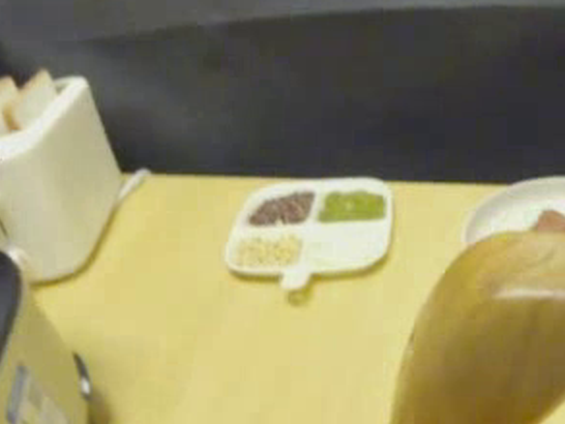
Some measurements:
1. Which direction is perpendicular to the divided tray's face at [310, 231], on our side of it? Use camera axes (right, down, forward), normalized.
(-0.19, -0.81, -0.55)
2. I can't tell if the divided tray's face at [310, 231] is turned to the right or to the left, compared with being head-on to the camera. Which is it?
left
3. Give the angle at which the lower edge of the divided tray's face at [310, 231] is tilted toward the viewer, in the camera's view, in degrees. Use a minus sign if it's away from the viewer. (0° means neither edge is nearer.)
53
